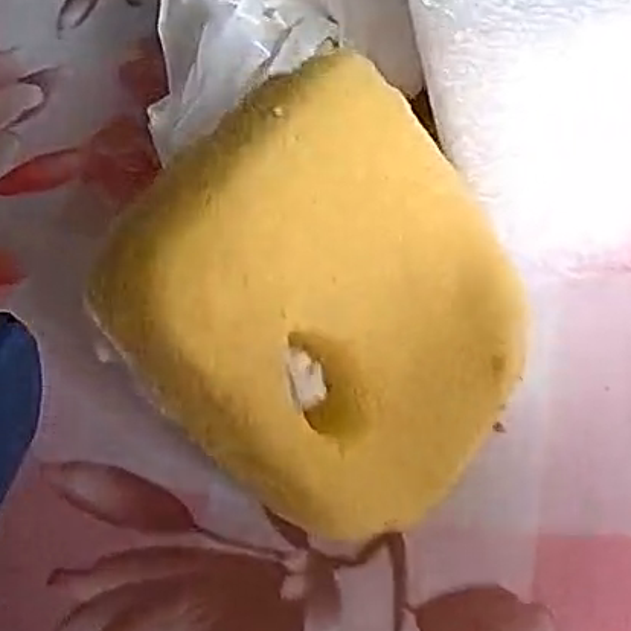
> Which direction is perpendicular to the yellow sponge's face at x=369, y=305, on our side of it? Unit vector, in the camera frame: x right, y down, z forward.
x=0.63, y=0.22, z=-0.75
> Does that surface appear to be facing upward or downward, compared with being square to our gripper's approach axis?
Up
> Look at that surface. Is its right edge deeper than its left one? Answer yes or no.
Yes
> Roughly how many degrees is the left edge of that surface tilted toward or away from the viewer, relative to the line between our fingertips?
Toward by 41°
